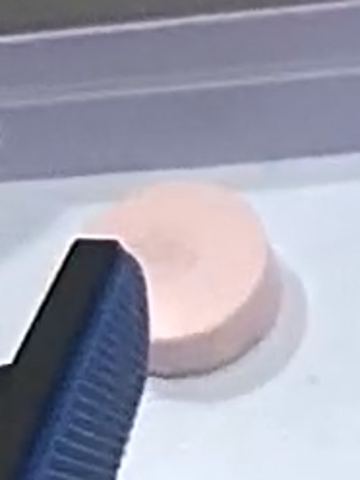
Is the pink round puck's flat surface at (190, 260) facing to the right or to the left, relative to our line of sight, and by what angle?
left by 14 degrees
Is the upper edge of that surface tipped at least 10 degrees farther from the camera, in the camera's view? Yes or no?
yes
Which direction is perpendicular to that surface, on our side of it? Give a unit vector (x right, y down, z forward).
x=-0.21, y=-0.56, z=-0.80
